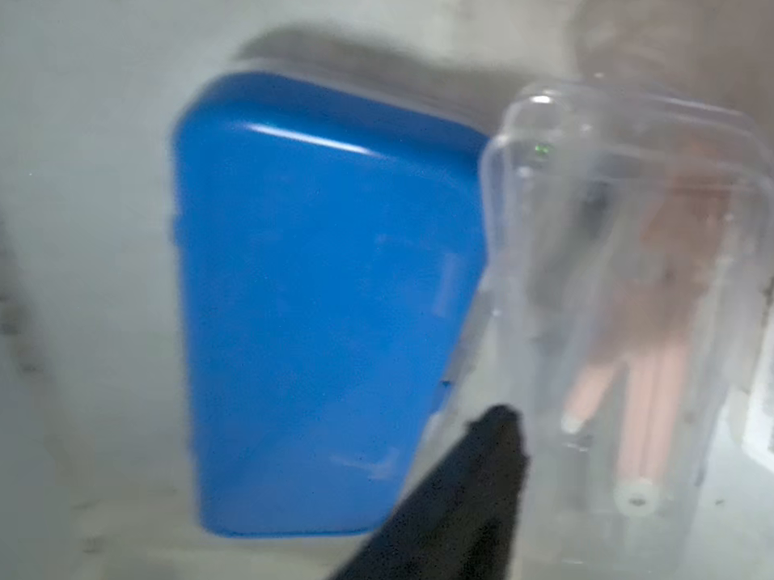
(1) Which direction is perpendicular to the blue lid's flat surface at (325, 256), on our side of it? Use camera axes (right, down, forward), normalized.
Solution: (-0.25, 0.75, -0.61)
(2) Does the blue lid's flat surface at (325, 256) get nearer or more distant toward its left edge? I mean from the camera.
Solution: More distant
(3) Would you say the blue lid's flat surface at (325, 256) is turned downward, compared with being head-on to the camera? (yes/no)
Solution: Yes
